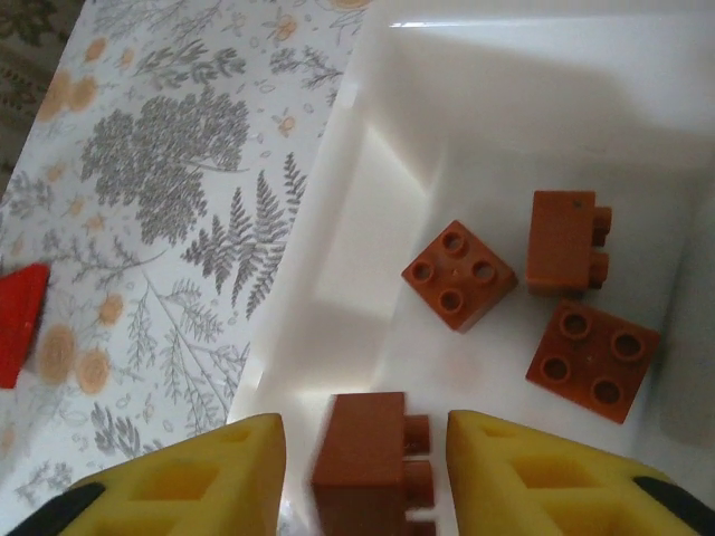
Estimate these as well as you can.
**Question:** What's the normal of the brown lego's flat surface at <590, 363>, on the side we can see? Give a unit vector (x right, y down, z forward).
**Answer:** (-0.48, -0.19, -0.86)

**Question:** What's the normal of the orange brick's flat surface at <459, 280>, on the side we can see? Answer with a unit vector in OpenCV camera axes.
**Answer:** (-0.37, -0.14, -0.92)

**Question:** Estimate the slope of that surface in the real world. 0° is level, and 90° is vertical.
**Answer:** 6 degrees

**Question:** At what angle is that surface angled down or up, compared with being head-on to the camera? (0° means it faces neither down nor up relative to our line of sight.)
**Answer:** 6 degrees up

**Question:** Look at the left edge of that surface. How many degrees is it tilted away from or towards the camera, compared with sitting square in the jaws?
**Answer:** 21 degrees away from the camera

